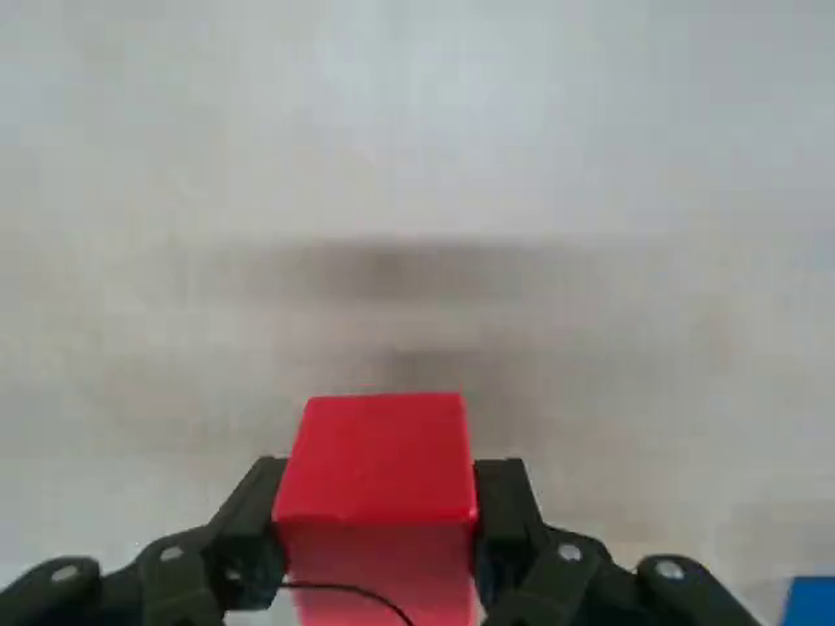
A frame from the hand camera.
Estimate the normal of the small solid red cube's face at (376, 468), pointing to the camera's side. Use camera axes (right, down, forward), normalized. [-0.03, -0.91, -0.41]
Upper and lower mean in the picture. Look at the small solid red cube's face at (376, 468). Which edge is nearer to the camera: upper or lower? Lower.
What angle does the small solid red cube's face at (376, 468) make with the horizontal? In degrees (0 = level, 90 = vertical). 83 degrees.
